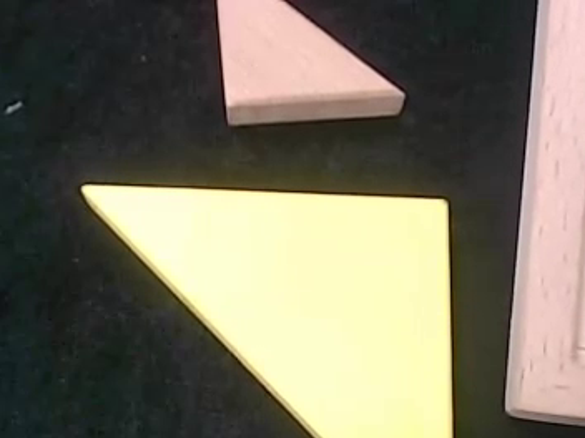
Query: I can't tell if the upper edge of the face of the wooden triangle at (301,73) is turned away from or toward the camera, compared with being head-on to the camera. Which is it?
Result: Away
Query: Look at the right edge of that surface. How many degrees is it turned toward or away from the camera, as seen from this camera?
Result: Away by 2°
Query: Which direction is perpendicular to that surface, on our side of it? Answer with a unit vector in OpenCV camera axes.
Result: [0.02, -0.40, -0.92]
